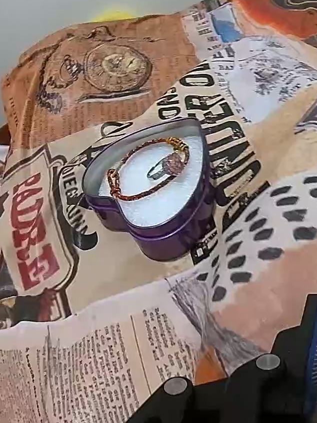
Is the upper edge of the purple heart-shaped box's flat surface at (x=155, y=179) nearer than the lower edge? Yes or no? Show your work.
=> Normal (right, down, forward): (-0.35, -0.62, -0.70)
Result: no
